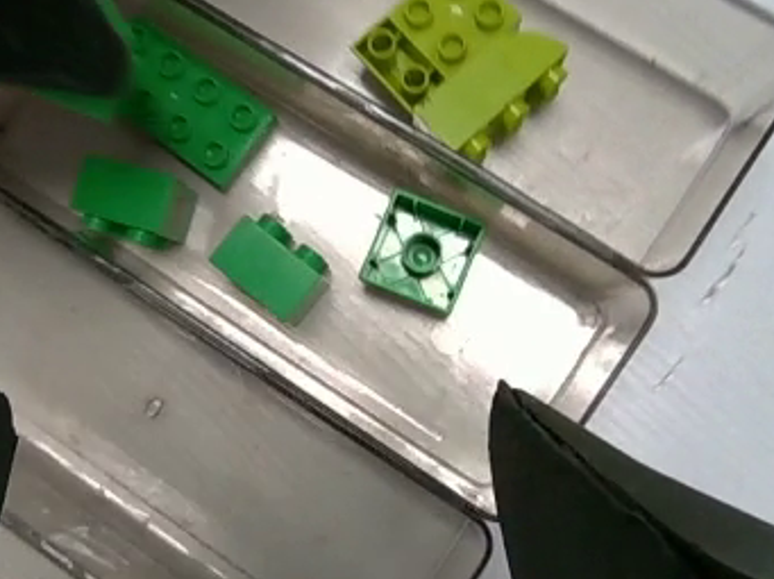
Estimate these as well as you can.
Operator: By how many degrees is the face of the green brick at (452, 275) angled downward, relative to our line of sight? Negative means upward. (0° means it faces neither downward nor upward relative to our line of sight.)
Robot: -4
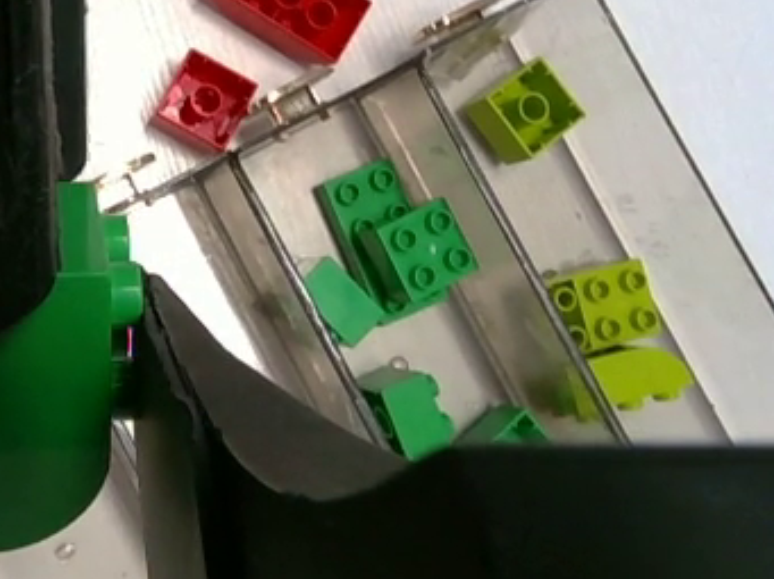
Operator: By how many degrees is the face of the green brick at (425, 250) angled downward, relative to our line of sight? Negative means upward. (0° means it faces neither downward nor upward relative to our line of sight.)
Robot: -5
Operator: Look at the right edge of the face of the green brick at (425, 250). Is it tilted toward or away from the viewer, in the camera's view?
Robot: Away from the viewer
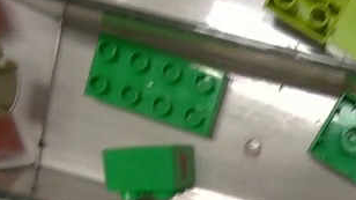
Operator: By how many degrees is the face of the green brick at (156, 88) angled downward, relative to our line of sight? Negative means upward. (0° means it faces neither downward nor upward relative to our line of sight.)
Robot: -7
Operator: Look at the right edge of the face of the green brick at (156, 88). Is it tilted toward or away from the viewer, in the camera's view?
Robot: Toward the viewer
